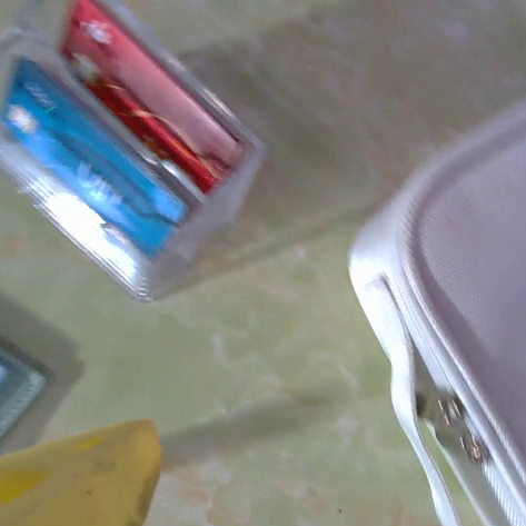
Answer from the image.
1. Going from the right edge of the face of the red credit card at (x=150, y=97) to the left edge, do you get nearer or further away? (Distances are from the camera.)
Further away.
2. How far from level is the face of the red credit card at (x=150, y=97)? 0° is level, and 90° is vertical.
30 degrees.
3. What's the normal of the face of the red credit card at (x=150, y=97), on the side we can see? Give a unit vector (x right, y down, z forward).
[-0.31, 0.23, -0.92]
